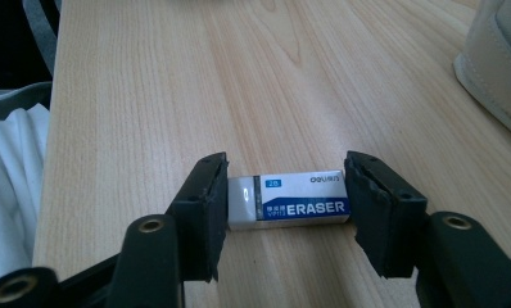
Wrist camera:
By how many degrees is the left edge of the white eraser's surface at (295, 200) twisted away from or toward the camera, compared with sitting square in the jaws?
2° toward
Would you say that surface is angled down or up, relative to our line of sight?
up
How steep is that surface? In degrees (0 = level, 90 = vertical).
5°
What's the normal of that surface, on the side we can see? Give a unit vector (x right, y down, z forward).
(0.01, -0.44, -0.90)
